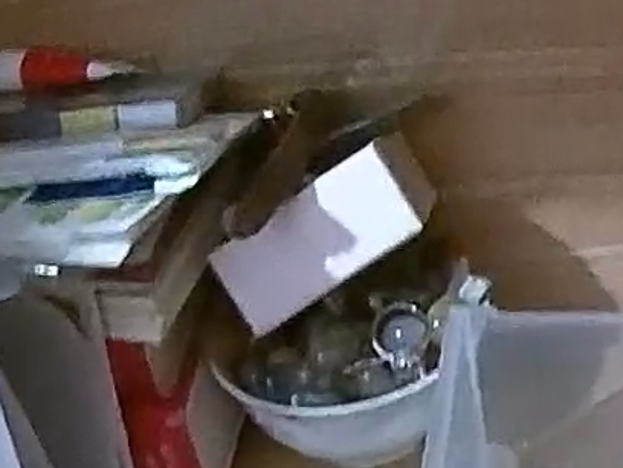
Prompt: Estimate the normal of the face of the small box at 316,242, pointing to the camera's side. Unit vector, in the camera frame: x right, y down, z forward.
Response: (-0.19, 0.20, -0.96)

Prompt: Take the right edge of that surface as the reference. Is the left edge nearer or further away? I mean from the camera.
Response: further away

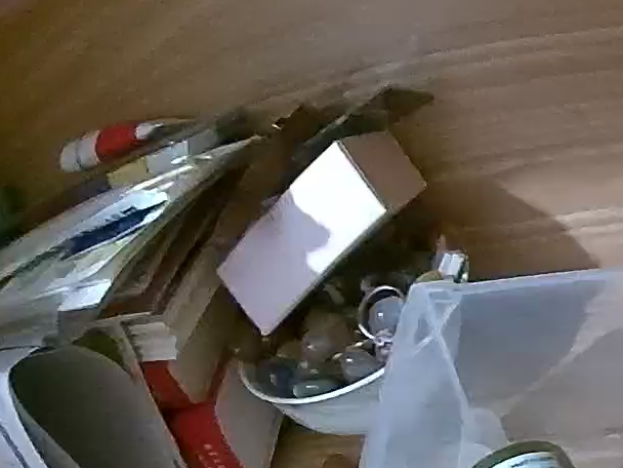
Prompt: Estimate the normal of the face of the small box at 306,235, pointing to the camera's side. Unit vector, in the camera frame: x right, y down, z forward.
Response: (-0.33, 0.24, -0.91)

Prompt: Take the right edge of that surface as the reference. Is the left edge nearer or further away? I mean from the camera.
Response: further away

